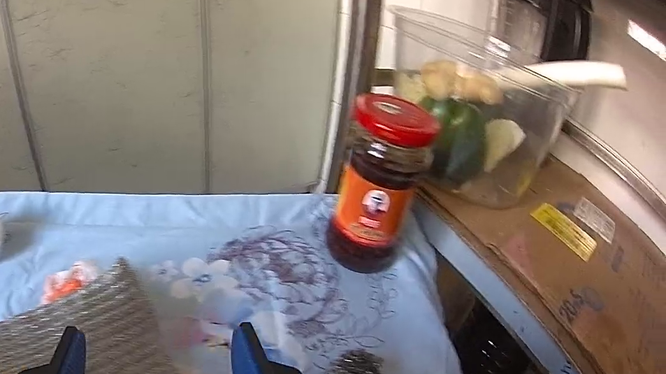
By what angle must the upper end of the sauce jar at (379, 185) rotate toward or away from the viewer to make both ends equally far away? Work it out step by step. Ends: upper (398, 97); lower (353, 270)
Axis, lower to upper (right, down, forward): x=0.17, y=-0.83, z=-0.54
Result: Turn it 32 degrees away from the viewer.
